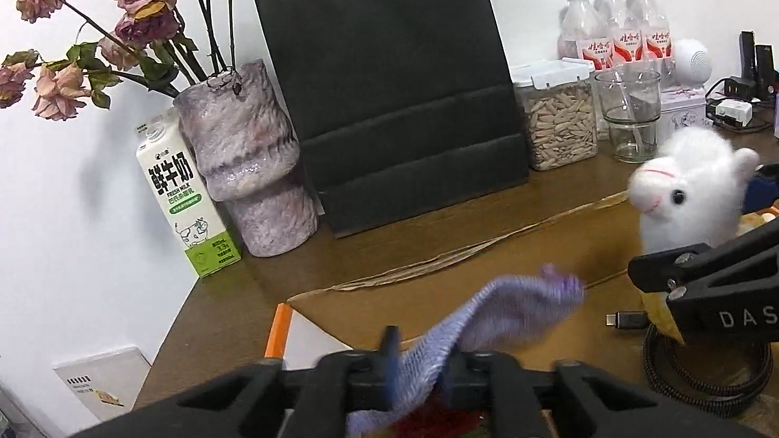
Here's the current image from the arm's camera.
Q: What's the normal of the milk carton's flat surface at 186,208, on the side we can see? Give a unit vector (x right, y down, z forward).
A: (0.27, 0.32, -0.91)
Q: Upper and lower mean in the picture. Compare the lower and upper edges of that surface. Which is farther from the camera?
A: Lower.
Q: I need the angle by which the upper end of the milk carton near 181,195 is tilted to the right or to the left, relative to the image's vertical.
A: 24° left.
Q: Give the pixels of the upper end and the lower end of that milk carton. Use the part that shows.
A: 150,116 and 219,272
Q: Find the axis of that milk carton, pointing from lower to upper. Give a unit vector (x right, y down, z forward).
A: (-0.29, -0.88, -0.38)
